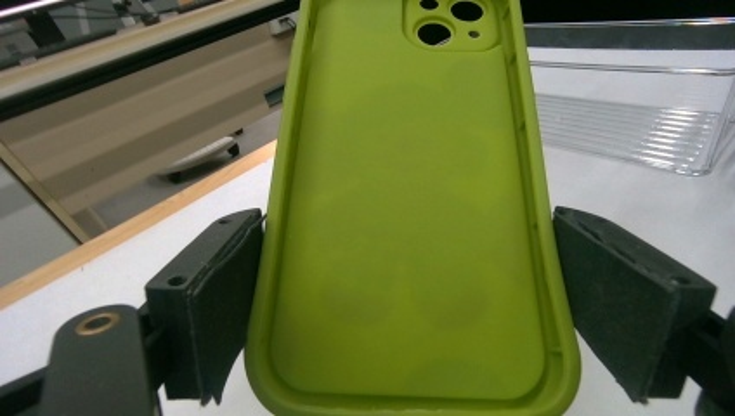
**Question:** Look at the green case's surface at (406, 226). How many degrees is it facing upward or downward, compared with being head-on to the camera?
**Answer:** 19° up

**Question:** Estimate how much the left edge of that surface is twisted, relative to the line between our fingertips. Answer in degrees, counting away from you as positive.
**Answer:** 0

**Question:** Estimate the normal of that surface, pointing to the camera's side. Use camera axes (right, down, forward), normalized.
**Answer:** (0.00, -0.38, -0.93)

